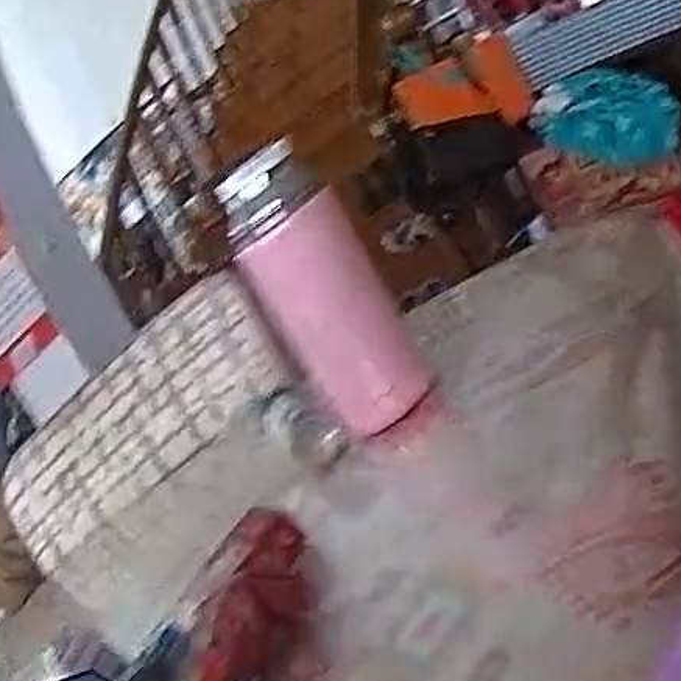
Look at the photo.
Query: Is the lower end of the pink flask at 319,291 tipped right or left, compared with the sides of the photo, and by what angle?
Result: 29° right
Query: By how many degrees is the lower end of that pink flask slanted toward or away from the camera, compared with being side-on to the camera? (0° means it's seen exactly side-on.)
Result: 5° away from the camera
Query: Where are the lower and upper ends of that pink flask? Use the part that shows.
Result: 396,421 and 249,158
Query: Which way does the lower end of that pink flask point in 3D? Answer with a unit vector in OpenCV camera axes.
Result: [0.55, 0.82, 0.14]
